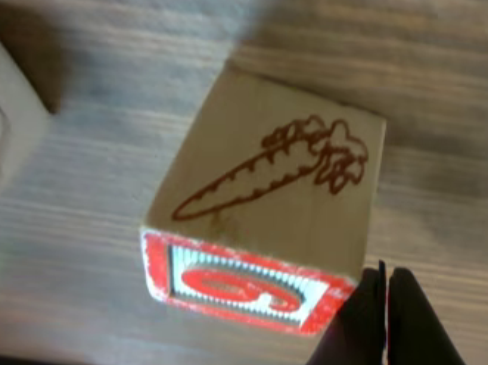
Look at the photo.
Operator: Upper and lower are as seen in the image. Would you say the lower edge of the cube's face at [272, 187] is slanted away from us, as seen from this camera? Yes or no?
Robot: No
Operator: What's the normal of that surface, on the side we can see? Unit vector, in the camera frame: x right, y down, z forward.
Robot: [0.00, -0.40, -0.92]
